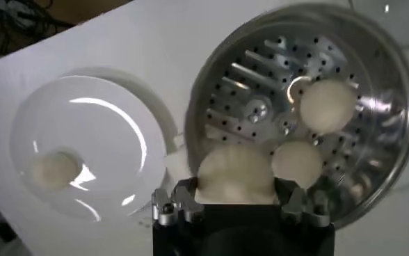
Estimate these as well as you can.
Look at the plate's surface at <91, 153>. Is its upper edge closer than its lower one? Yes.
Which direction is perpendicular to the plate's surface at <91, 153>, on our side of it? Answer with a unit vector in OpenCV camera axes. (-0.05, 0.25, -0.97)
